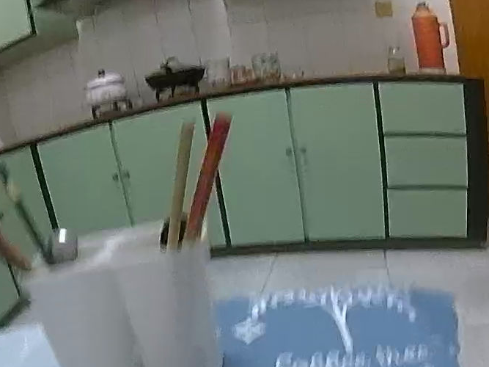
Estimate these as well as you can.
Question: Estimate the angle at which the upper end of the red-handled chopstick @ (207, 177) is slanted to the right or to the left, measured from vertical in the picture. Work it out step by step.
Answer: Ends: upper (224, 113); lower (190, 241)
Result: 15 deg right

